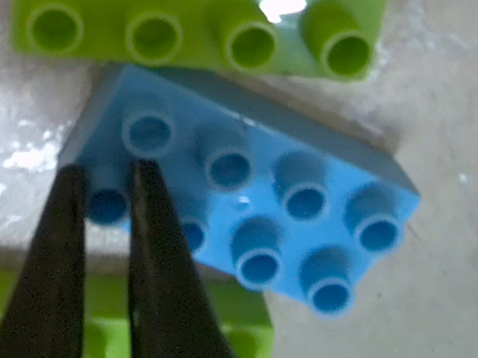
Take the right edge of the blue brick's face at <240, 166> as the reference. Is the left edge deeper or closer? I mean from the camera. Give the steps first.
Normal (right, down, forward): (0.20, 0.70, -0.69)
Result: Closer.
